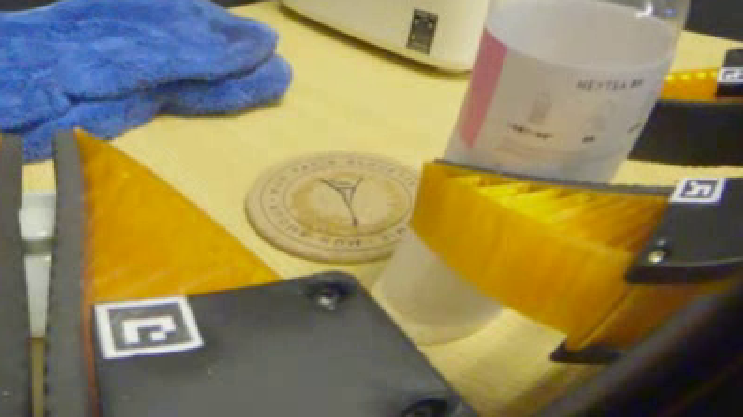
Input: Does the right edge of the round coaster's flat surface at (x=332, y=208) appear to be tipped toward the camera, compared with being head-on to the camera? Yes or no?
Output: no
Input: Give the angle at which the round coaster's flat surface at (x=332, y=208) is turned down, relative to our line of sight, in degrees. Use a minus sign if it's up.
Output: -51
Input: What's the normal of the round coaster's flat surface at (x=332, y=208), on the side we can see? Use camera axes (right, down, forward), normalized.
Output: x=0.16, y=-0.77, z=-0.62
